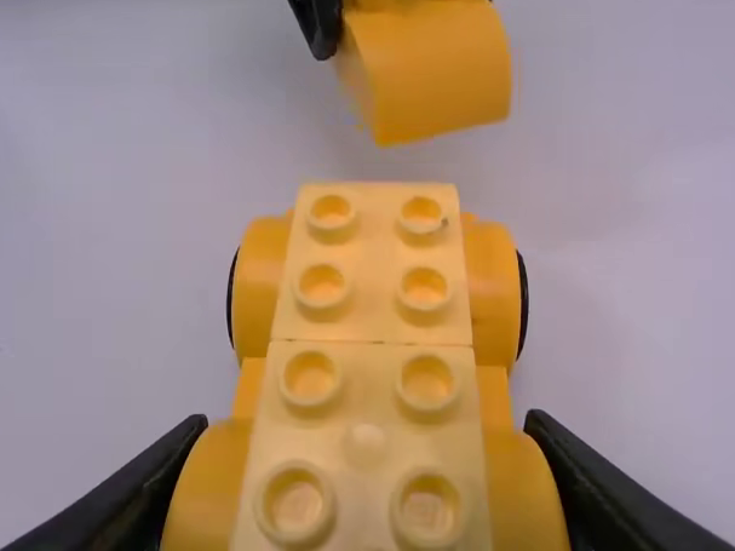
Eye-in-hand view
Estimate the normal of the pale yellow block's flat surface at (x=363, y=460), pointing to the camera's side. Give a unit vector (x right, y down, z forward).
(-0.05, -0.58, -0.81)

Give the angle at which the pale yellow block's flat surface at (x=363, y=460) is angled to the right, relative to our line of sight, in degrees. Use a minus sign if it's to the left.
-3

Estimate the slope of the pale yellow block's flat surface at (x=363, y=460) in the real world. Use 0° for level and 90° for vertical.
2 degrees

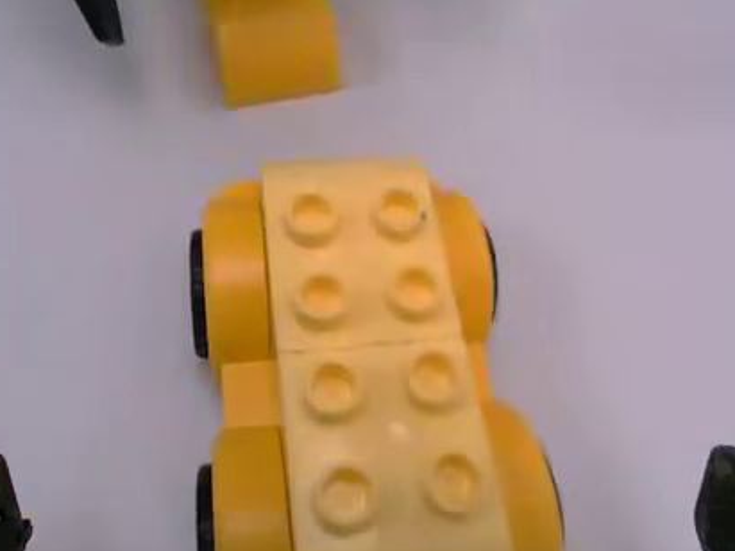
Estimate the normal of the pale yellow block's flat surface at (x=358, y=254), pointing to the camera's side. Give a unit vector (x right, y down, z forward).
(0.08, -0.46, -0.88)

